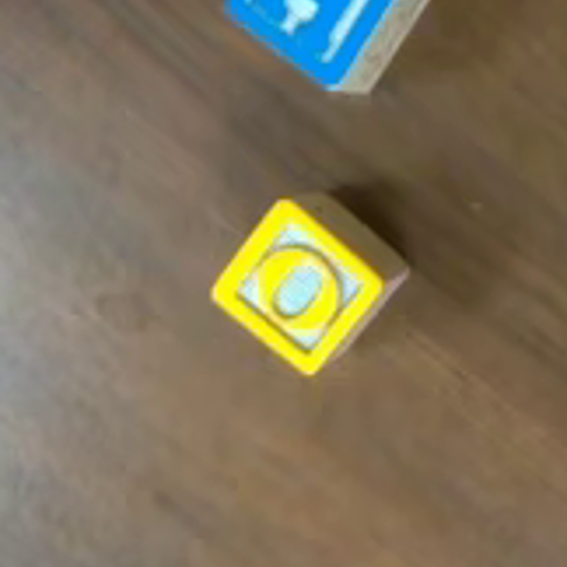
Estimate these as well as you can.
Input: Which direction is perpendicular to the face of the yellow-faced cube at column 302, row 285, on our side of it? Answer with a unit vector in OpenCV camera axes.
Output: (-0.34, 0.12, -0.93)
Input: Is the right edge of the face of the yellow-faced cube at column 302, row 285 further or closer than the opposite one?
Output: closer
